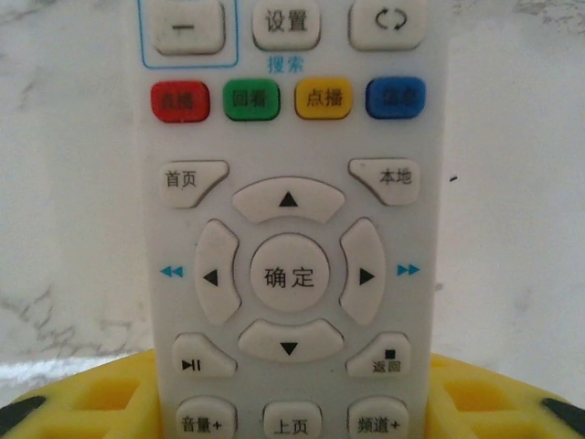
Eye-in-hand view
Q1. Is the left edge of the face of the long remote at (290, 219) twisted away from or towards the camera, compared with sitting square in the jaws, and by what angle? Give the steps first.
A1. Normal (right, down, forward): (0.01, 0.16, -0.99)
Line between the fingertips: (1.00, 0.00, -0.01)
Result: Towards the camera by 1°.

